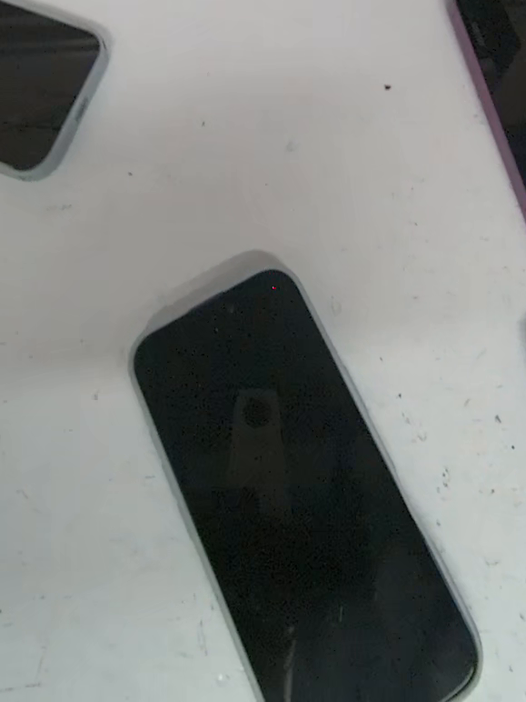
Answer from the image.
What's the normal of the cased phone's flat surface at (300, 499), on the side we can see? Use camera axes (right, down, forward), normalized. x=0.02, y=-0.08, z=-1.00
